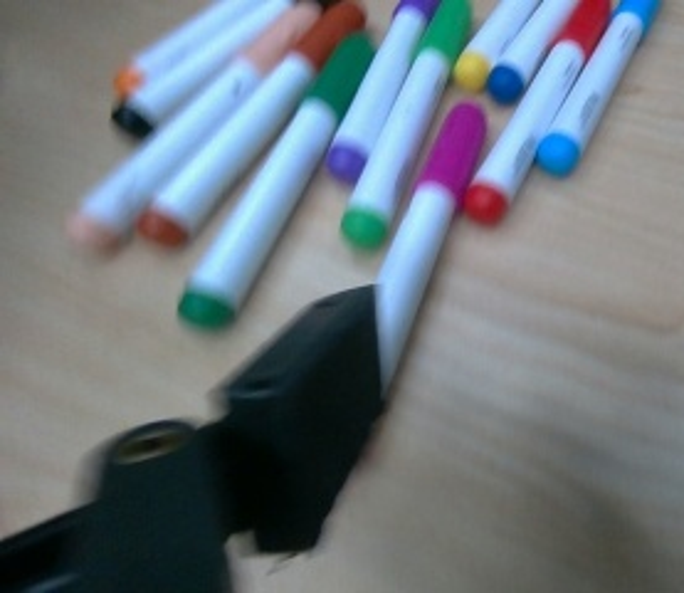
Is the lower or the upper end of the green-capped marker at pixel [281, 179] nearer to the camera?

The lower end.

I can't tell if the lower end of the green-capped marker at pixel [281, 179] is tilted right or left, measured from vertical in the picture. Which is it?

Left.

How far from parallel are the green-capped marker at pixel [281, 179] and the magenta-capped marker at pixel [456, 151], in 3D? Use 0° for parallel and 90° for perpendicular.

2°.

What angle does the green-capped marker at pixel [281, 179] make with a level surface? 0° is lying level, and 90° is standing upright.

2°.

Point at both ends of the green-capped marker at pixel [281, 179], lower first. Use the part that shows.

[198, 326] and [363, 35]

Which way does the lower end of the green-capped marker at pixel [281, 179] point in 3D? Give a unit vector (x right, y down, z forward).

[-0.34, 0.85, -0.41]

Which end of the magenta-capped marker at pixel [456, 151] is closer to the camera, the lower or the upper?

The lower end.

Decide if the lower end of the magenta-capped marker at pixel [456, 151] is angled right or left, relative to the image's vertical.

Left.

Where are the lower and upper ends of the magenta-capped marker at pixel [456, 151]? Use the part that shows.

[437, 197] and [475, 102]

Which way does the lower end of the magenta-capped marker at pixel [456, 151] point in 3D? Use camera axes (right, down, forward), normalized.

[-0.36, 0.83, -0.43]

